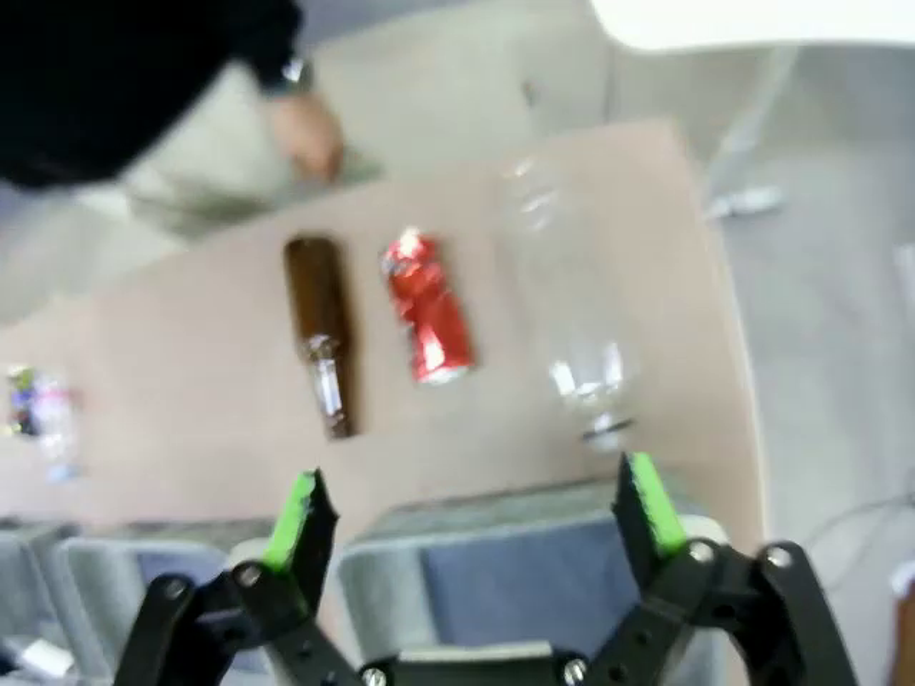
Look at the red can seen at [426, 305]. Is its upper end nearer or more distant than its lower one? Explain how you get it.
Ends: upper [401, 230]; lower [452, 380]
Axis, lower to upper (right, down, forward): (-0.32, -0.94, 0.14)
Result: more distant

